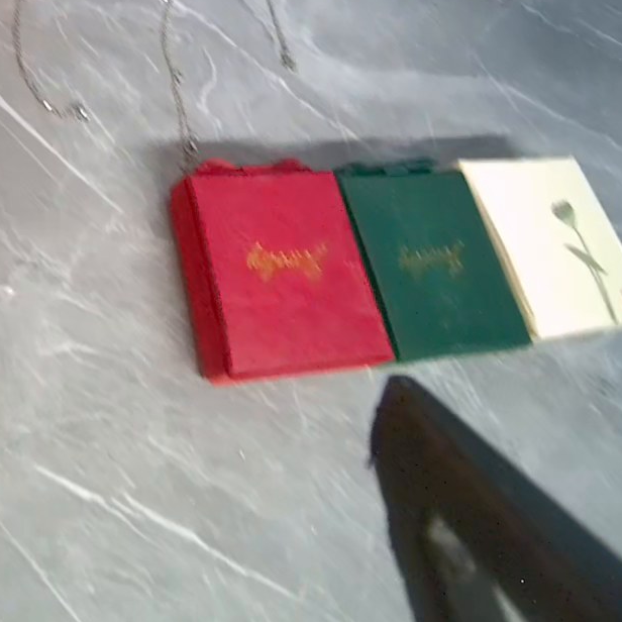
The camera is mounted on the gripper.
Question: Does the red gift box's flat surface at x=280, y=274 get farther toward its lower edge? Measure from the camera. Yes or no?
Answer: No.

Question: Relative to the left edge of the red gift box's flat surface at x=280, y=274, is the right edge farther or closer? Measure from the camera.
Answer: Farther.

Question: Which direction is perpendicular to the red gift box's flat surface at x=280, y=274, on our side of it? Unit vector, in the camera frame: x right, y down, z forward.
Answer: x=0.56, y=-0.21, z=-0.80

